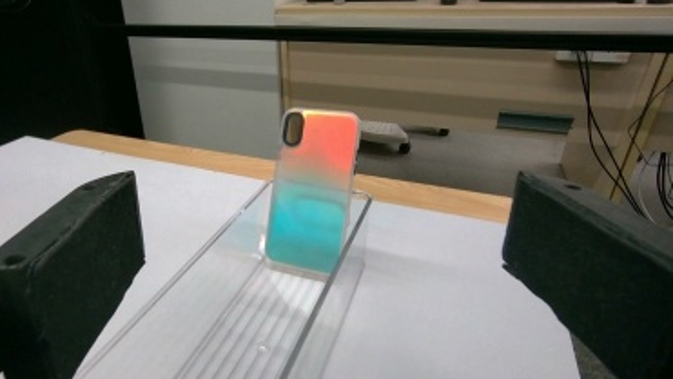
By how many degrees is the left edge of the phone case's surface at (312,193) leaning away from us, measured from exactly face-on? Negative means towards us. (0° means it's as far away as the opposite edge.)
17
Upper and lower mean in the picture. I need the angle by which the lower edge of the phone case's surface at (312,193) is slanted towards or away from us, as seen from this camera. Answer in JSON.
{"direction": "away", "degrees": 3}
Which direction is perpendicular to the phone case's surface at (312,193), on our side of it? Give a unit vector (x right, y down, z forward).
x=-0.24, y=0.04, z=-0.97
